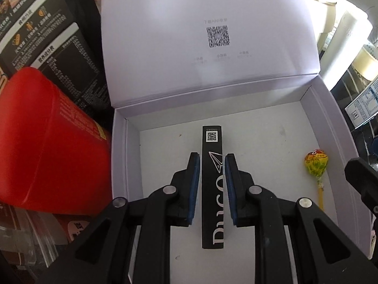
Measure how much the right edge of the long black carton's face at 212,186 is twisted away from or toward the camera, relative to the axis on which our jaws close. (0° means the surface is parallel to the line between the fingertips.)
away from the camera by 1 degree
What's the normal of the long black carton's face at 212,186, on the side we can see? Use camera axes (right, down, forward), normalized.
x=-0.08, y=-0.33, z=-0.94
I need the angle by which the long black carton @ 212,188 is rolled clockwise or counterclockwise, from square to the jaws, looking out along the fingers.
clockwise by 2 degrees
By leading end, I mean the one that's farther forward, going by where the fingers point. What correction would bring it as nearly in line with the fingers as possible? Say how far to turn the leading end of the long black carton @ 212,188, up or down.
turn it down by 46 degrees
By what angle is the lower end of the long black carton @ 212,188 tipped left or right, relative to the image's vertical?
left by 1 degree
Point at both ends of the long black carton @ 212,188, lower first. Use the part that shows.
211,249 and 213,125
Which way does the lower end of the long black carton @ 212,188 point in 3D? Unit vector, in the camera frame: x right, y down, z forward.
x=-0.07, y=0.94, z=-0.32
